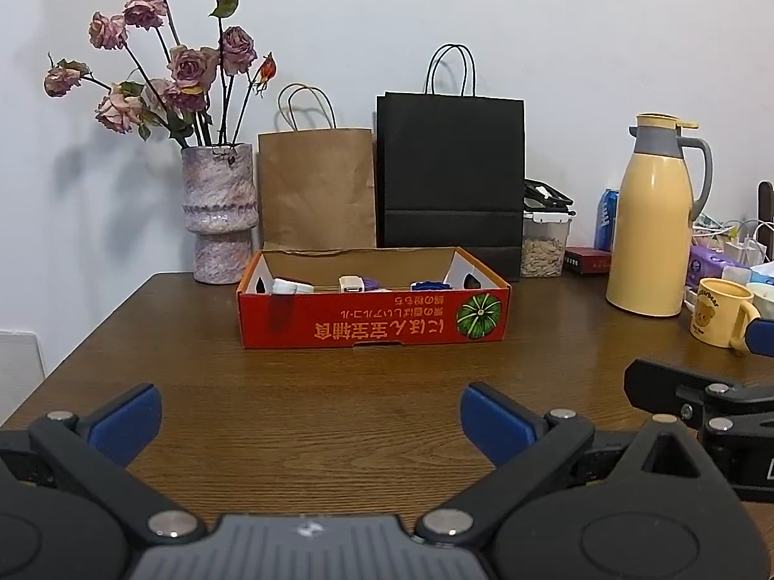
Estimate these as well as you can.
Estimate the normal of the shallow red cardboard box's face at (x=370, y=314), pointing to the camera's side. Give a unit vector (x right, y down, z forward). (0.16, 0.35, -0.92)
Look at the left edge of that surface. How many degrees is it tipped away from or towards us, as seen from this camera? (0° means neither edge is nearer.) 8 degrees towards us
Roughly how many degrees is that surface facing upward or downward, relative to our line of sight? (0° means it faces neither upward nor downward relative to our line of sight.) 24 degrees downward
